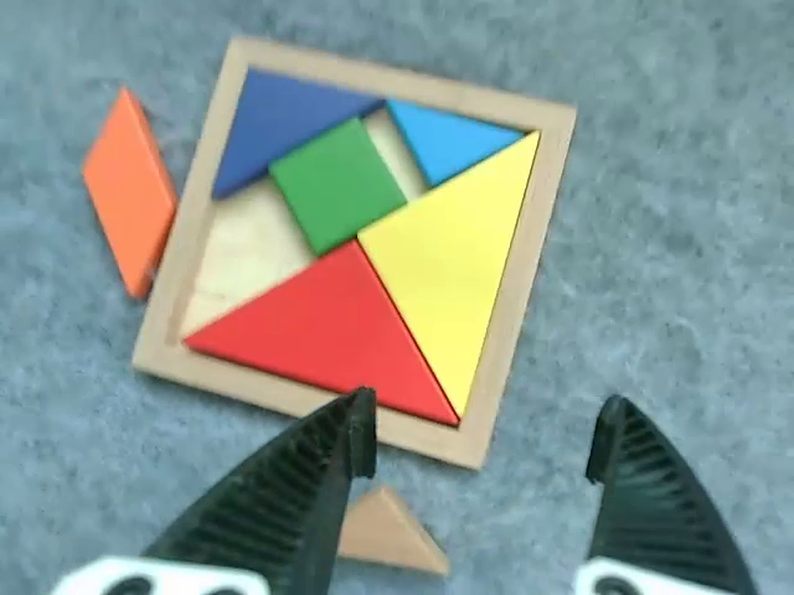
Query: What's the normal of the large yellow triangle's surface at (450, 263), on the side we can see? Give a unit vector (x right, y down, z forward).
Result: x=-0.09, y=-0.08, z=-0.99
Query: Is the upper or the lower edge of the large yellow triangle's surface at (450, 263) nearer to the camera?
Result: Lower.
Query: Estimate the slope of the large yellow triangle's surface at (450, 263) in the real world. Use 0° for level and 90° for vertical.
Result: 1 deg.
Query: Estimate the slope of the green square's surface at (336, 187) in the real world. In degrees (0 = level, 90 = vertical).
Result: 1 deg.
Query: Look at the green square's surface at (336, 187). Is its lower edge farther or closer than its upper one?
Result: Closer.
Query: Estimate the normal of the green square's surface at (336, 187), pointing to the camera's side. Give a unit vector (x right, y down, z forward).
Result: x=-0.11, y=-0.10, z=-0.99
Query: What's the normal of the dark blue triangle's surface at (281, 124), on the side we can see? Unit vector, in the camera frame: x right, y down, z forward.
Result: x=-0.11, y=-0.09, z=-0.99
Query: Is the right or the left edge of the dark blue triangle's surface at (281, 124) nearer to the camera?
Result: Right.
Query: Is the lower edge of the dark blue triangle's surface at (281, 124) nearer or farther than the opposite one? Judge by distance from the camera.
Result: Nearer.
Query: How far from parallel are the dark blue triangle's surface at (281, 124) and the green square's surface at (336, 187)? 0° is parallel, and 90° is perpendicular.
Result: 1 deg.
